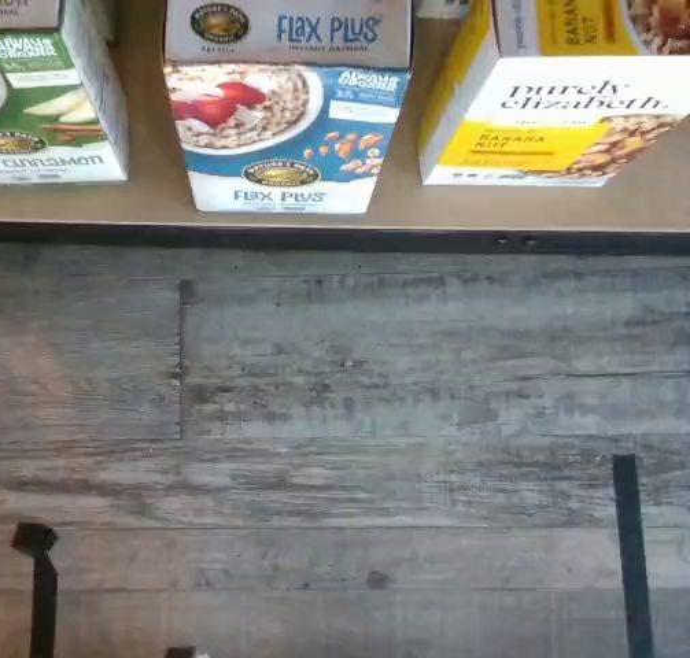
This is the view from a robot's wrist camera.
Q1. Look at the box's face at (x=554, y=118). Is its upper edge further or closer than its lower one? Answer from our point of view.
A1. Closer

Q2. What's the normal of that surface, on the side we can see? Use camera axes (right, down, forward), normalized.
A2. x=0.00, y=0.99, z=-0.16

